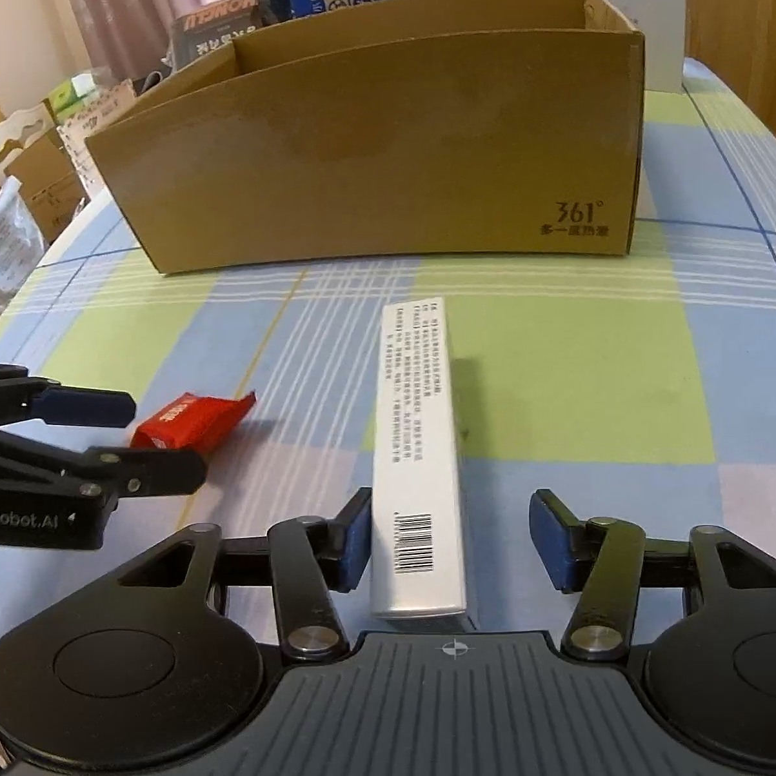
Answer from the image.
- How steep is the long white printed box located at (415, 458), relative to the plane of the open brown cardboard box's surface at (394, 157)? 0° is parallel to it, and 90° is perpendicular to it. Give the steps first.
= Ends: lower (418, 619); upper (416, 297)
Axis, upper to lower (right, down, forward): [-0.04, 0.75, -0.66]
Other normal: [-0.21, 0.80, -0.55]
Result: 78 deg
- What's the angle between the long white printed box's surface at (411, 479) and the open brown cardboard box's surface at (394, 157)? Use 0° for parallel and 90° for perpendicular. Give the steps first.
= Normal (right, down, forward): [-0.25, -0.65, -0.72]
Other normal: [-0.21, 0.80, -0.55]
Result: 86 deg
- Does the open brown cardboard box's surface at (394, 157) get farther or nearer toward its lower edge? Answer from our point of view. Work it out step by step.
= Normal (right, down, forward): [-0.21, 0.80, -0.55]
Result: farther
